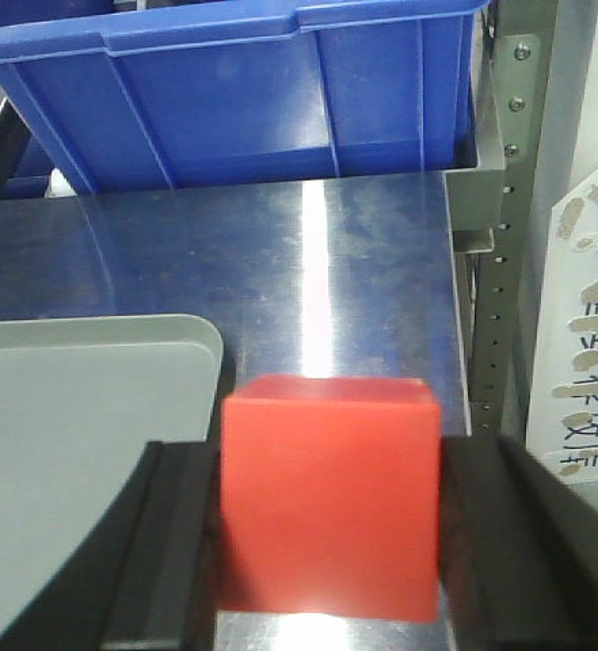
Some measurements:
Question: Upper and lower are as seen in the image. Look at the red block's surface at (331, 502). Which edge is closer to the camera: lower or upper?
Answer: the upper edge

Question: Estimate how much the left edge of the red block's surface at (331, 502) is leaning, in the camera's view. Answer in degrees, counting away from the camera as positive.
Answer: 2

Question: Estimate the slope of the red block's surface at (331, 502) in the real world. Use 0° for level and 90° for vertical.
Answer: 49 degrees

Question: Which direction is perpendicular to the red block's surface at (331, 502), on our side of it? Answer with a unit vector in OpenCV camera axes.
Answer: [-0.09, 0.14, -0.99]

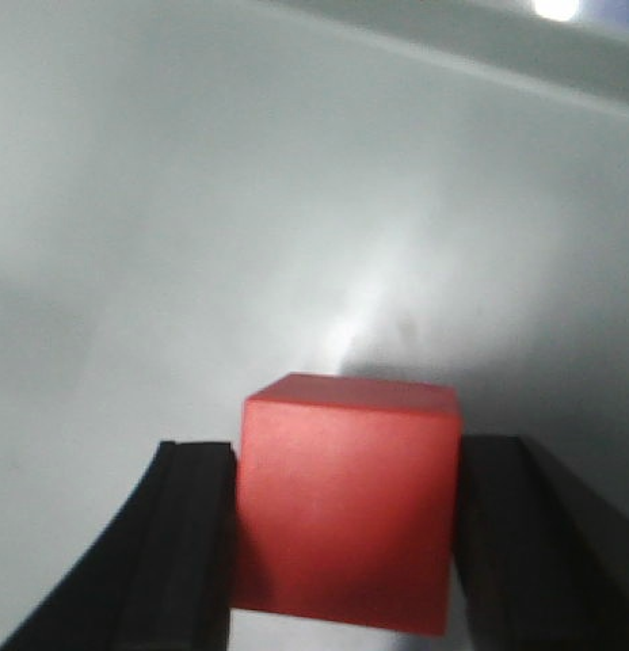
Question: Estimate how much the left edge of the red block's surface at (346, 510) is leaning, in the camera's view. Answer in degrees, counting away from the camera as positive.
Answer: 6

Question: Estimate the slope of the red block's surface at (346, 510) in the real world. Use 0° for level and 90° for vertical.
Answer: 10 degrees

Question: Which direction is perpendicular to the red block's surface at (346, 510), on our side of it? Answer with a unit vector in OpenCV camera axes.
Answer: [-0.15, 0.03, -0.99]

